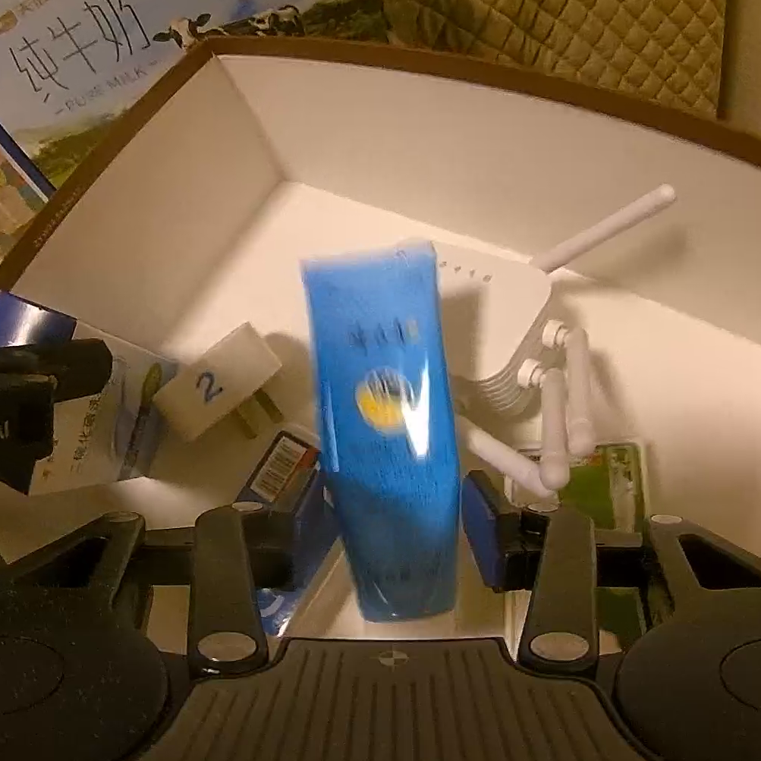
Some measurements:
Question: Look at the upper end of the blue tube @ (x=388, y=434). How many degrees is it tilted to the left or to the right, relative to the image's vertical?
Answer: left by 7°

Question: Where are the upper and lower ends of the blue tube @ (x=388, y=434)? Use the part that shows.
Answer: (x=365, y=250) and (x=412, y=618)

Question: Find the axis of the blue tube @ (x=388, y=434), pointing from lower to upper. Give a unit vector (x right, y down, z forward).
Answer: [-0.12, -0.98, 0.15]

